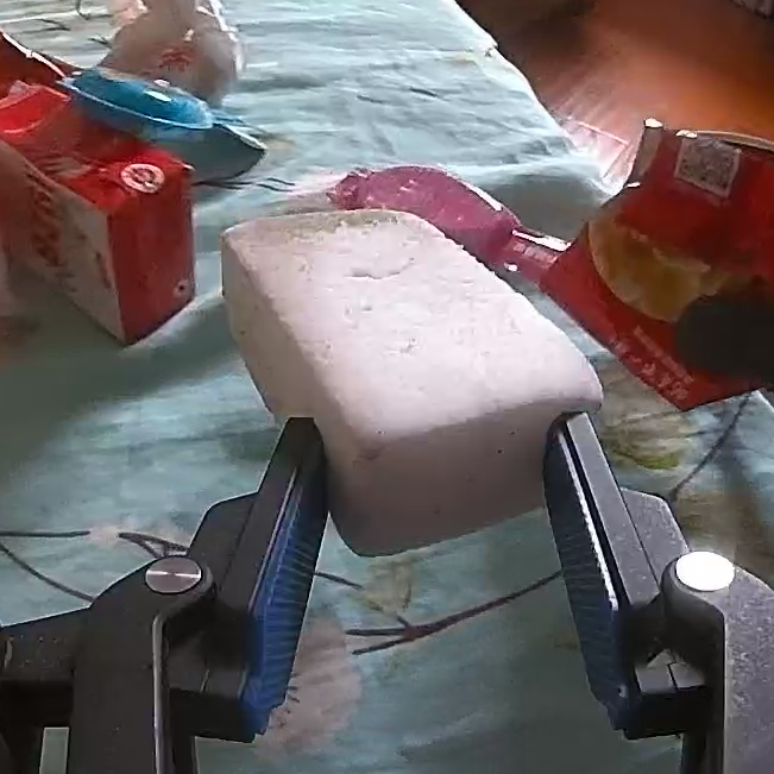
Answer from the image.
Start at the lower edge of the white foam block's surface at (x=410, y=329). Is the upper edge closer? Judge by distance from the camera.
No
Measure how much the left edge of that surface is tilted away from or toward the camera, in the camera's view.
Toward the camera by 3°
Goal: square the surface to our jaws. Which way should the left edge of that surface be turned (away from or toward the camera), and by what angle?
Turn it away from the camera by 2°
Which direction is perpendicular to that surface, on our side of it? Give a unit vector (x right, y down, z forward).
x=0.01, y=-0.77, z=-0.64
